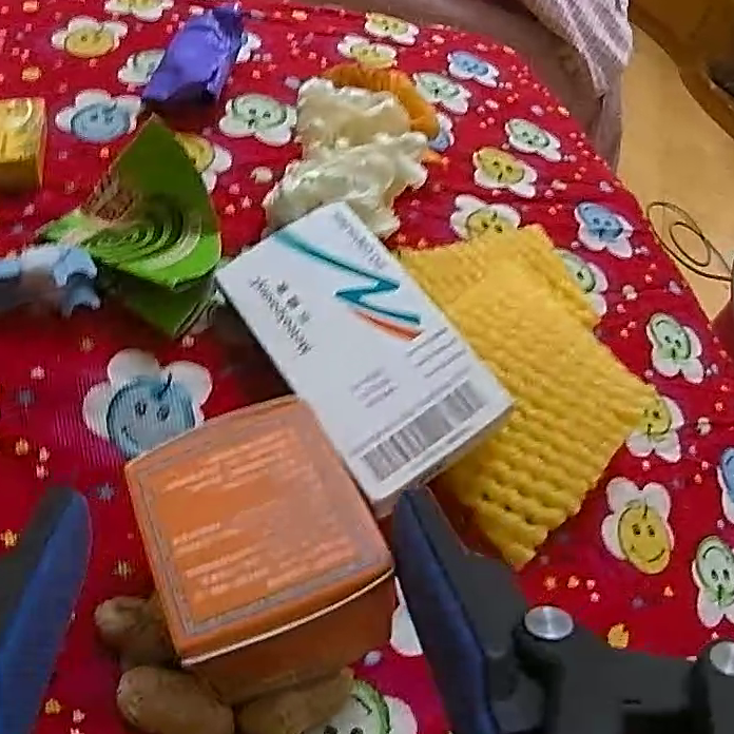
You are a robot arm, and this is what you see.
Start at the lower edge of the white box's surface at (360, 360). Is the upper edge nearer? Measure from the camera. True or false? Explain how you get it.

Normal (right, down, forward): [-0.02, -0.37, -0.93]
Result: False

